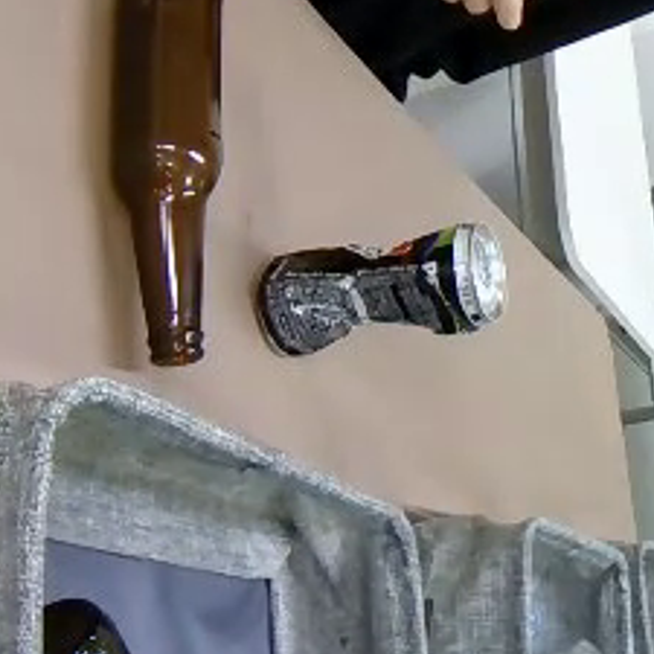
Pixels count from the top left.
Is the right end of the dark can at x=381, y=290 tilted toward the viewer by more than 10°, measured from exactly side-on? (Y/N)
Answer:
Y
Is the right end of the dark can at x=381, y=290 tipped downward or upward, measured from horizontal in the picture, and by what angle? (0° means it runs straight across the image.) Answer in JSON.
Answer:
{"direction": "up", "degrees": 6}
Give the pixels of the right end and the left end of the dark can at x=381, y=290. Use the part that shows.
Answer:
x=505, y=277 and x=256, y=305
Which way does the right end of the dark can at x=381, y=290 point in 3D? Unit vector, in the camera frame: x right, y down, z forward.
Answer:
[0.88, -0.09, -0.46]
